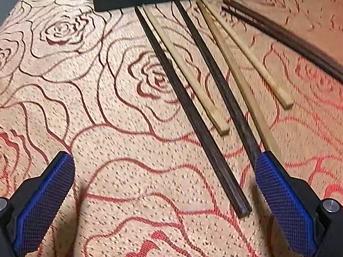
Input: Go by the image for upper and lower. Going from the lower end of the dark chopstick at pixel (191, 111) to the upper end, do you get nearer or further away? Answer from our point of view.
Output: further away
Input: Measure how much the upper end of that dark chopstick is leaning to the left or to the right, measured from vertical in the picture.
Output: to the left by 28 degrees
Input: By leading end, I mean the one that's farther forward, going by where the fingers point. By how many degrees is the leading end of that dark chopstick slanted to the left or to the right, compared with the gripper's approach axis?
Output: to the left by 19 degrees
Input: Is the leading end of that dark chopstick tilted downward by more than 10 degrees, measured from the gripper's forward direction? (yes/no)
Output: no
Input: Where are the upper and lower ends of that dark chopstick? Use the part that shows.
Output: (134, 7) and (246, 216)
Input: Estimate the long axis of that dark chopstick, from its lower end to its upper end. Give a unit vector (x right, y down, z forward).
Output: (-0.33, -0.75, 0.58)
